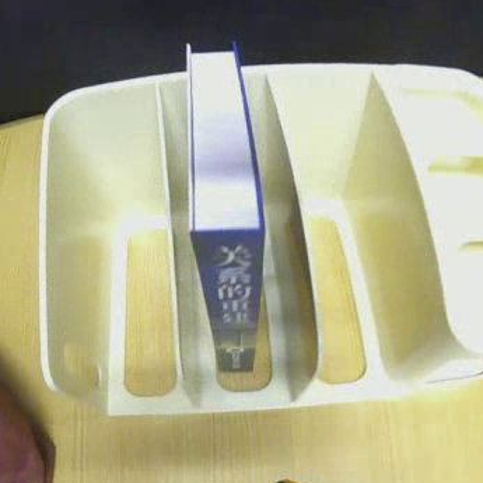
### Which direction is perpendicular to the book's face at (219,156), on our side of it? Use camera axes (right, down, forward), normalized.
x=-0.04, y=-0.56, z=-0.82

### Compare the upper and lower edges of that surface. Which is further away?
Upper.

